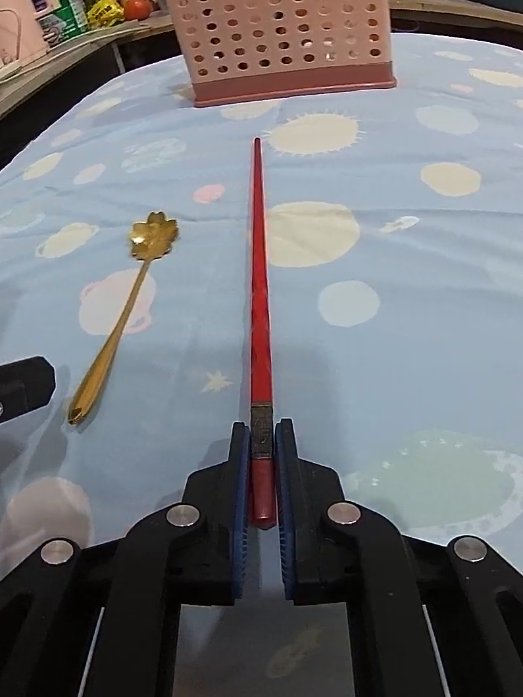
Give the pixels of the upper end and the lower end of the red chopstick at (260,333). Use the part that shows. (257,138) and (264,528)
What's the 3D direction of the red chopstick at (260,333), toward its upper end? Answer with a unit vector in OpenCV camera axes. [-0.02, -0.79, 0.61]
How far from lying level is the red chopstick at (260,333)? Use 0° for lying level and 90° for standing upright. 2°.
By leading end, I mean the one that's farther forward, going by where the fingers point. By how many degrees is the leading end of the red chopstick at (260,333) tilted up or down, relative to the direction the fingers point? Up by 36°.
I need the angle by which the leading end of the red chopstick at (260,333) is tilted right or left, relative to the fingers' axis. Left by 1°.
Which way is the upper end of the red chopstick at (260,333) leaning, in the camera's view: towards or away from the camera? Away from the camera.
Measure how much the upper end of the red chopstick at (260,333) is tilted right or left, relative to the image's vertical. Left by 1°.
